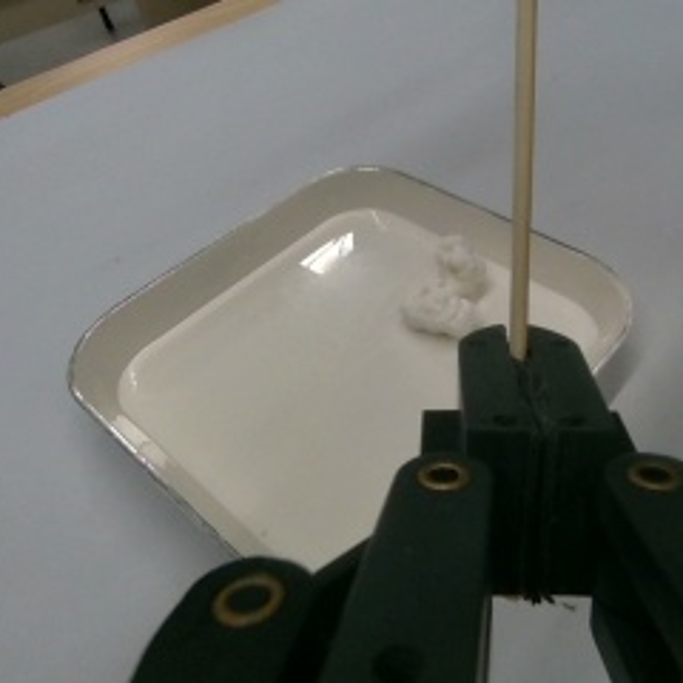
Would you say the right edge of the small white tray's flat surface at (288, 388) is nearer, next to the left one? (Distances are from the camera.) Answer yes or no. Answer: yes
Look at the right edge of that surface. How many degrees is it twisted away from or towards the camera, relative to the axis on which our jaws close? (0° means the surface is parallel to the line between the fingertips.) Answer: towards the camera by 3 degrees
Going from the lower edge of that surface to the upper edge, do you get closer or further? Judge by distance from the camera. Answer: further
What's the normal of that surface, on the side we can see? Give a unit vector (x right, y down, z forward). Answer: (-0.18, -0.66, -0.73)
